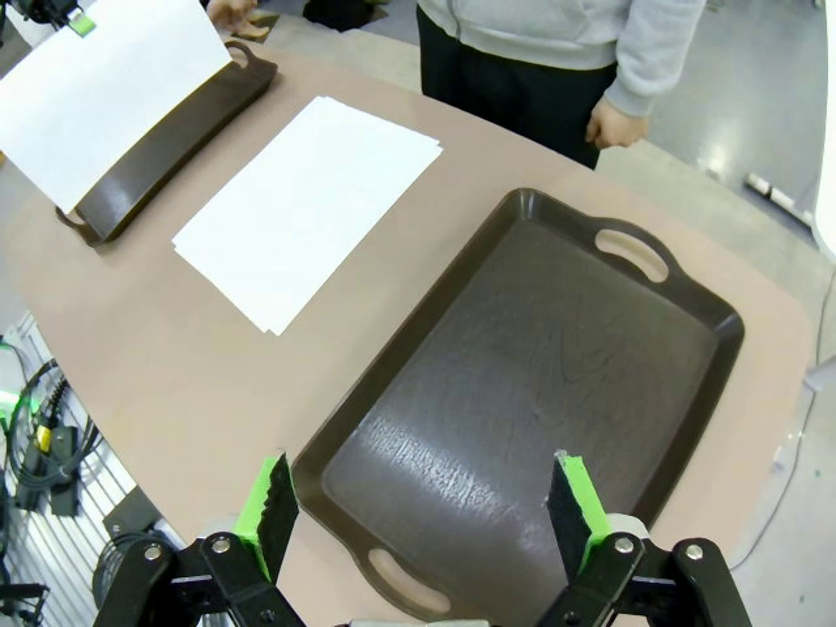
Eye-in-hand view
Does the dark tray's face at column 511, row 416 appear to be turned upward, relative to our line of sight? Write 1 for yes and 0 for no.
1
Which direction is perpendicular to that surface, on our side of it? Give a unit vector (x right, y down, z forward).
[-0.13, -0.40, -0.91]
